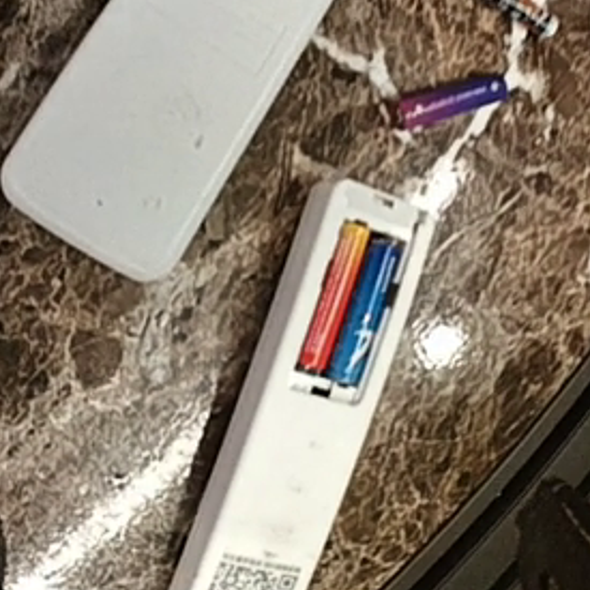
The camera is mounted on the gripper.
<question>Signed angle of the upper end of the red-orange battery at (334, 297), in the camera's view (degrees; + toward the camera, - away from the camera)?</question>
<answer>0</answer>
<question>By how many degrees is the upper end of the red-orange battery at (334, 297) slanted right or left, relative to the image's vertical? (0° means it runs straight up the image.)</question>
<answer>Right by 18°</answer>
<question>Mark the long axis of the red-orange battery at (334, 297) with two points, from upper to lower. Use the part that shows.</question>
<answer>(358, 223) and (310, 372)</answer>
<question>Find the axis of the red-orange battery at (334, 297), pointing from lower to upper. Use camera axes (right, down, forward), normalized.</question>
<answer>x=0.31, y=-0.95, z=-0.01</answer>
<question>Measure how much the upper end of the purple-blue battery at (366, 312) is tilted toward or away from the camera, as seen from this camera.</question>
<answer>Away from the camera by 1°</answer>
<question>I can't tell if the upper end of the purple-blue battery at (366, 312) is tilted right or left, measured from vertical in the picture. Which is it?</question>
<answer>Right</answer>
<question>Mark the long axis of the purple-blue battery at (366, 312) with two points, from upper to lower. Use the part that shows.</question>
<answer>(390, 238) and (341, 385)</answer>
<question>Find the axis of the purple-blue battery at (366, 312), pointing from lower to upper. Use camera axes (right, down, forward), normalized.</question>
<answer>x=0.32, y=-0.95, z=0.00</answer>
